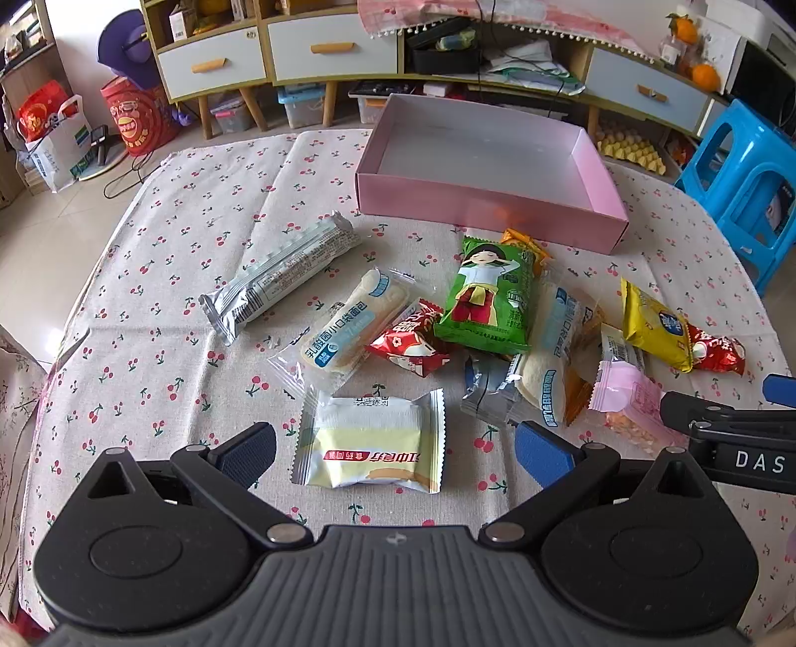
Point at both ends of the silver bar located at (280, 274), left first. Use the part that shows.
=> (212, 327) and (352, 224)
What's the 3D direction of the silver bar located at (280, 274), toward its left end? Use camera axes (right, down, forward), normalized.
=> [-0.73, 0.60, -0.33]
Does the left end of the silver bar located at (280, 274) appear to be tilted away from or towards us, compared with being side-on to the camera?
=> towards us
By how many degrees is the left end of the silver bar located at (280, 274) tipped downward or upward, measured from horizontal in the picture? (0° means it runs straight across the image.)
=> 36 deg downward
